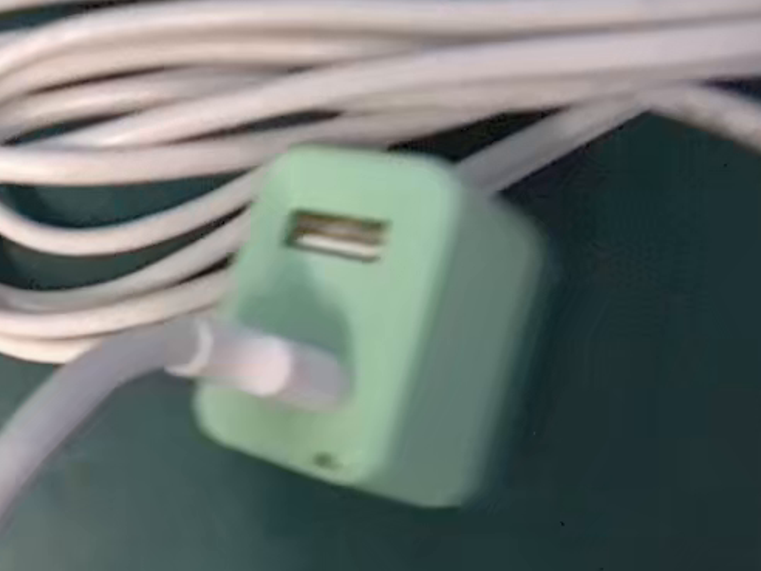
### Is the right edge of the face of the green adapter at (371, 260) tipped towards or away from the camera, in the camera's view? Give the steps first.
Normal (right, down, forward): x=-0.15, y=-0.21, z=-0.96
Result: towards

